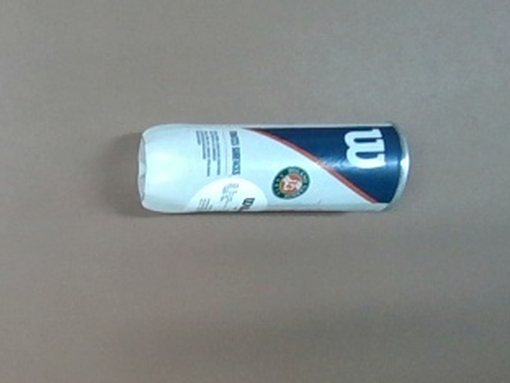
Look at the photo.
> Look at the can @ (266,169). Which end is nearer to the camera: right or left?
The left end
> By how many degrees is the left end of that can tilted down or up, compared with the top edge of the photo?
1° down
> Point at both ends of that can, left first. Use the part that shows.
(139,170) and (408,167)
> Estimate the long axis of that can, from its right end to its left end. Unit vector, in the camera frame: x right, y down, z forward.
[-0.96, -0.01, -0.27]
